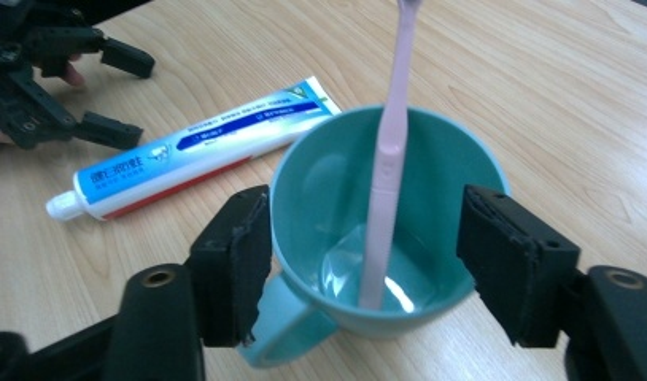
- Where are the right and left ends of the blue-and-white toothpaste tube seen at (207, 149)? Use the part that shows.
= (333, 95) and (50, 215)
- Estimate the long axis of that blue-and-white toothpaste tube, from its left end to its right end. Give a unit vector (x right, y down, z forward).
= [0.86, -0.44, 0.25]
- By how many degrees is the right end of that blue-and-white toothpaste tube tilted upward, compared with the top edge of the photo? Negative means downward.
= 23
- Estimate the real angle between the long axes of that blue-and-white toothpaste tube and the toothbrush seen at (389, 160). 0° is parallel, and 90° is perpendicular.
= 66 degrees
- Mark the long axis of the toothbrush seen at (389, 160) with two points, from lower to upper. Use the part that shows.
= (369, 308) and (410, 0)
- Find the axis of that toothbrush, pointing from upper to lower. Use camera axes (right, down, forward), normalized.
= [-0.07, 0.95, 0.31]
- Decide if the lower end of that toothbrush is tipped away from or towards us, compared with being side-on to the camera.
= away
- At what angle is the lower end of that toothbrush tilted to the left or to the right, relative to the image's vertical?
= left by 8 degrees
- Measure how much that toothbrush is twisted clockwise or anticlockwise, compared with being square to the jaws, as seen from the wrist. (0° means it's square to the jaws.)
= clockwise by 4 degrees
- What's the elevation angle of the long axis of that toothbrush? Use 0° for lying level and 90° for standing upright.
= 48 degrees
